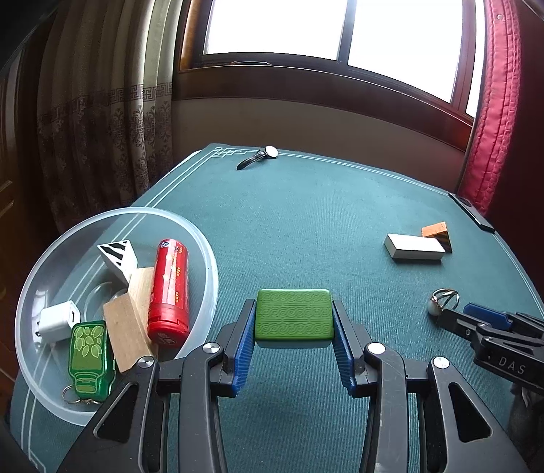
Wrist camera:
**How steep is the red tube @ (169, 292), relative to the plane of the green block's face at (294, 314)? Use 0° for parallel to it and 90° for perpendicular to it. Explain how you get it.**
Ends: lower (169, 346); upper (174, 239)
Axis, upper to lower (right, down, forward): [0.25, 0.61, -0.75]
Other normal: [-0.04, -0.66, -0.75]
Result: 9 degrees

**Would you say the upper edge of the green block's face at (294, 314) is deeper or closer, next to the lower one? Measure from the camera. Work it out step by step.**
Normal (right, down, forward): [-0.04, -0.66, -0.75]
Result: deeper

